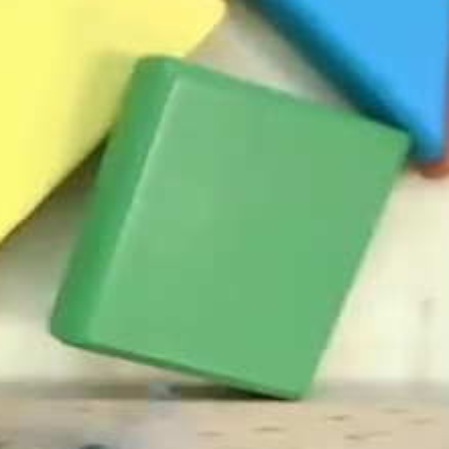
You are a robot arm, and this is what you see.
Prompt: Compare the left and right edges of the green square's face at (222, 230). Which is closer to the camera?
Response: Left.

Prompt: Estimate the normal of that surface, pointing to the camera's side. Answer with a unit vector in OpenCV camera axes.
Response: x=0.41, y=0.07, z=-0.91

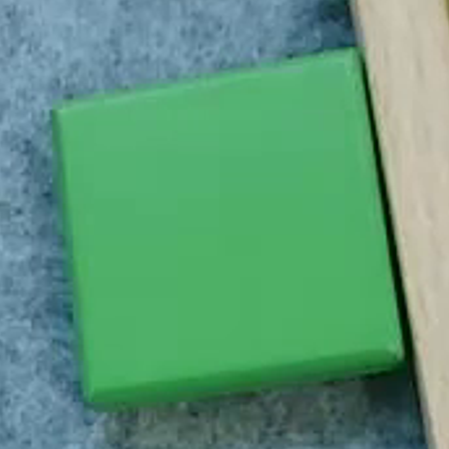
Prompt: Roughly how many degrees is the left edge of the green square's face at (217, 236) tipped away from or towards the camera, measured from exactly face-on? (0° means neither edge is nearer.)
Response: Away by 5°.

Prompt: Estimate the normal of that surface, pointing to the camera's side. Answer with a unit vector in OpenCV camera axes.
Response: x=-0.08, y=-0.30, z=-0.95

